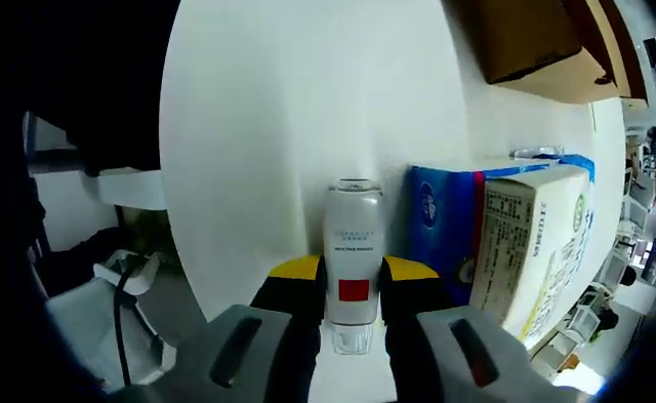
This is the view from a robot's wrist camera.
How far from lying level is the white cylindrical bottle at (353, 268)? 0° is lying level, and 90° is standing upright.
3°.
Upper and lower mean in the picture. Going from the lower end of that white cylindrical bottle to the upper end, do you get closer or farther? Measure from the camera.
Closer.
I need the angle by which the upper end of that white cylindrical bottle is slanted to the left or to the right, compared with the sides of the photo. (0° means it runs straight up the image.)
Right by 3°.
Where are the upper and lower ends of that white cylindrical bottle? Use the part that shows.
(356, 179) and (348, 354)
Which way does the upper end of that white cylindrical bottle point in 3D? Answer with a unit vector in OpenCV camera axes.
[0.02, -0.99, -0.17]
